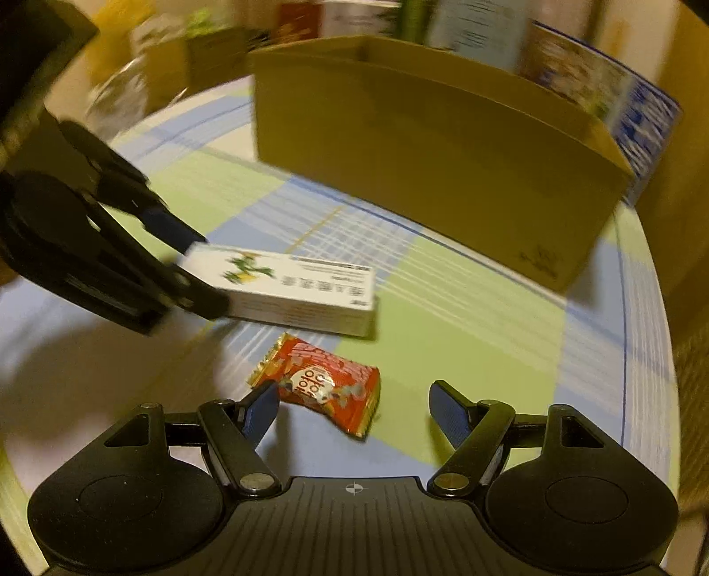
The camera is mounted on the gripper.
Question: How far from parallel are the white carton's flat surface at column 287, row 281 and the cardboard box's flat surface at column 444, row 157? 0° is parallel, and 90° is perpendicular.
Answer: 87 deg

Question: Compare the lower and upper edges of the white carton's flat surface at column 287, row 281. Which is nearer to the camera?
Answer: lower

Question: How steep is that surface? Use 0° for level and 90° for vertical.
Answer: 1 deg

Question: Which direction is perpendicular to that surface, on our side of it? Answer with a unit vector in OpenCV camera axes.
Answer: x=0.13, y=-0.66, z=-0.74

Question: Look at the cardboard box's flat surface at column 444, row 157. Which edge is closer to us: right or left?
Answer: right

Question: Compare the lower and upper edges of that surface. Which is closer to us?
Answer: upper

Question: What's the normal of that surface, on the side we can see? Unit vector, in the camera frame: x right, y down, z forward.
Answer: x=-0.50, y=0.64, z=-0.58

